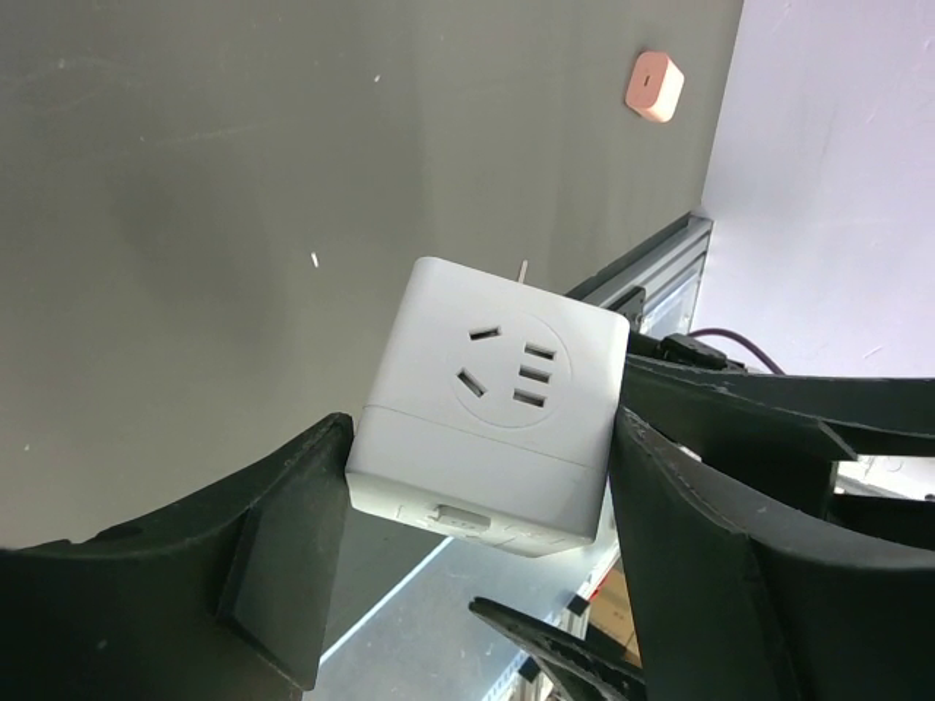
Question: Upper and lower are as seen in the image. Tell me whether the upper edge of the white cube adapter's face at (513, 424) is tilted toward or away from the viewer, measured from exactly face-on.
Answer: Away

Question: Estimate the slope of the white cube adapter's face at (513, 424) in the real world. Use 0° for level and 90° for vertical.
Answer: 62 degrees

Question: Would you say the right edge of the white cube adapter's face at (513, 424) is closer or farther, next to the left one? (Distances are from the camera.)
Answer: Farther

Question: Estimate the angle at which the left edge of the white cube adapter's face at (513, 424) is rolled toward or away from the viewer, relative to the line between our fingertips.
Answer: 11 degrees toward

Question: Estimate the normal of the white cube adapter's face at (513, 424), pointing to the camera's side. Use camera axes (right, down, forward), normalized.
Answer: (0.17, -0.42, -0.89)

